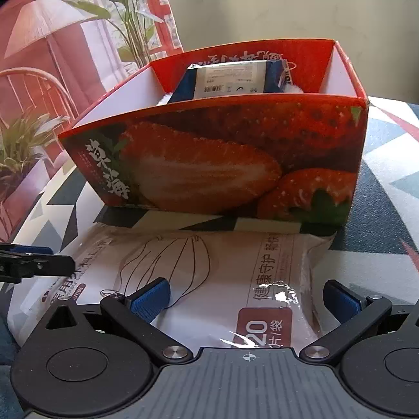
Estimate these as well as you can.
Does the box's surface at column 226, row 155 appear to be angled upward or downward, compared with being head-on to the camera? Down
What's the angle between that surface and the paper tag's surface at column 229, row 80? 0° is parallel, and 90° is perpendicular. 49 degrees
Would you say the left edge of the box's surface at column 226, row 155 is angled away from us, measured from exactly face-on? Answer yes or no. Yes
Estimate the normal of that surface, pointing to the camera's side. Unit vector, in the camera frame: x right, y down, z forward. [-0.32, 0.77, -0.56]
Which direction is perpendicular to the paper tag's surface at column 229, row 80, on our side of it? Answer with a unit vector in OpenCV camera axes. [-0.30, 0.04, -0.95]
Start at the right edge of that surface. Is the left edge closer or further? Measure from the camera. Further
